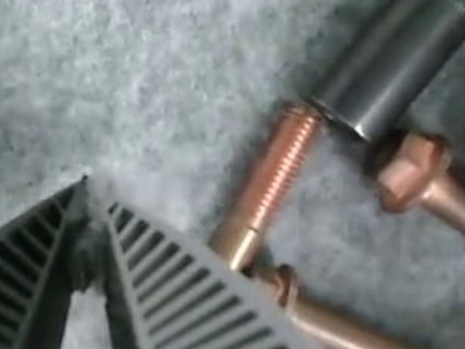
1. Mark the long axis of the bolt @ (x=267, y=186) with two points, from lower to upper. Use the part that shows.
(x=225, y=264) and (x=309, y=107)
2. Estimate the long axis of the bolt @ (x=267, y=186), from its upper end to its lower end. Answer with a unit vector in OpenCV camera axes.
x=-0.48, y=0.88, z=-0.06
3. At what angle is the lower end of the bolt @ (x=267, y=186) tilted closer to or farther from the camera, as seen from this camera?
closer to the camera by 4 degrees
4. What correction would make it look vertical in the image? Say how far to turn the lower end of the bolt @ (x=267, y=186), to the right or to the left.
turn it to the right by 28 degrees
